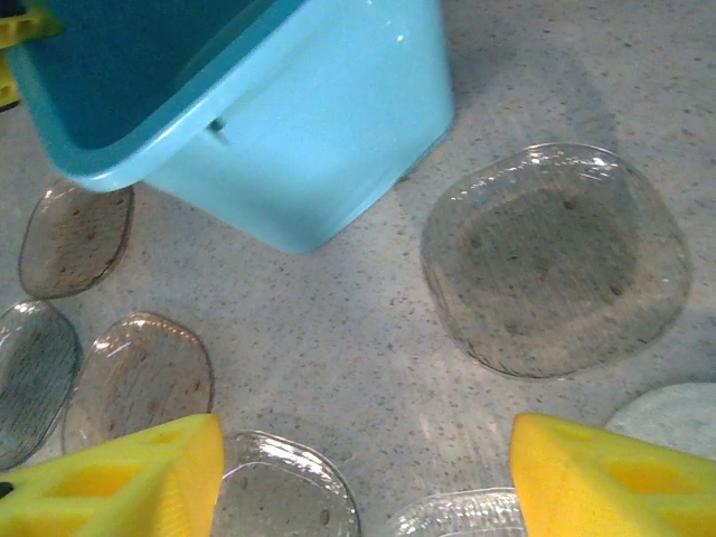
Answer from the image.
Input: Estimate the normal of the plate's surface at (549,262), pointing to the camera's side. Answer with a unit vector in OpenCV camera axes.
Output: (-0.35, -0.30, -0.89)
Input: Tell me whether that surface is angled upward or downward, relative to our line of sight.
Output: upward
